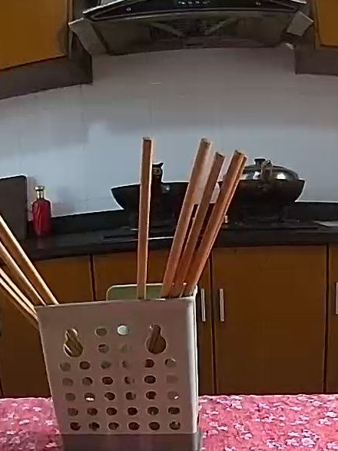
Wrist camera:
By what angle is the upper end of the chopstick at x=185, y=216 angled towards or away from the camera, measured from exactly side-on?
28 degrees towards the camera
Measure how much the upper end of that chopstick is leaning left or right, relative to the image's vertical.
15 degrees right
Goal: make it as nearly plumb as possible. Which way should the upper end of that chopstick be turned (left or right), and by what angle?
turn it 17 degrees left
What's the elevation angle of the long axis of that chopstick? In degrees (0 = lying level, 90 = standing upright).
58 degrees
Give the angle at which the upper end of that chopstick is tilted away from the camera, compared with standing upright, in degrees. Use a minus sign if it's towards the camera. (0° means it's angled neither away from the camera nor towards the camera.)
-28
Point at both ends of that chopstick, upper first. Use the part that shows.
x=207, y=139 and x=164, y=295
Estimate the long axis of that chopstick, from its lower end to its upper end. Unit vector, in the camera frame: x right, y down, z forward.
(0.21, -0.85, -0.48)
